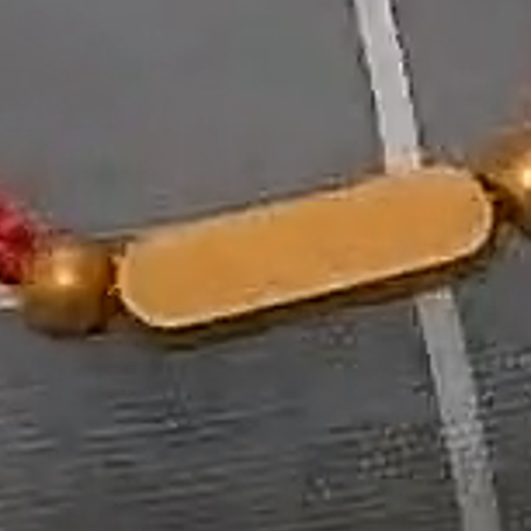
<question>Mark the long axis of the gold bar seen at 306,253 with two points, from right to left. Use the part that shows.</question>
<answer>496,206 and 115,295</answer>
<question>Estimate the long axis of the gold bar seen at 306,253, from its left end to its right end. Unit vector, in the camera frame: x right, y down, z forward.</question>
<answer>x=0.97, y=-0.23, z=0.04</answer>
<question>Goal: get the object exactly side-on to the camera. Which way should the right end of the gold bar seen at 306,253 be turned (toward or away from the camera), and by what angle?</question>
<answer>Turn it 3° toward the camera</answer>
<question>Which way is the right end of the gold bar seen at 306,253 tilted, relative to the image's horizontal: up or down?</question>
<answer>Up</answer>
